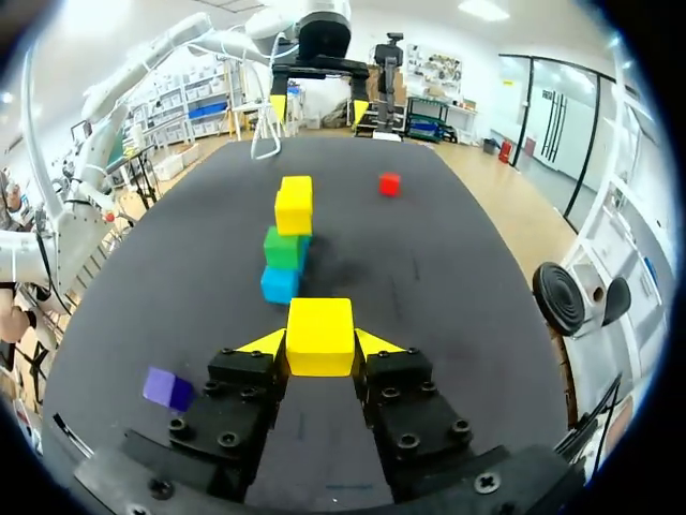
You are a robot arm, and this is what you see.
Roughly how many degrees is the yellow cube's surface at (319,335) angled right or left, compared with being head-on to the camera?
Right by 4°

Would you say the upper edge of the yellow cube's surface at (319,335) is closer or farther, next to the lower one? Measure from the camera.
Farther

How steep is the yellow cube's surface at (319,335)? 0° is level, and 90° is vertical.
12°

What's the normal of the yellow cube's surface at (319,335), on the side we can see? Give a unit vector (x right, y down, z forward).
[0.11, -0.82, -0.56]

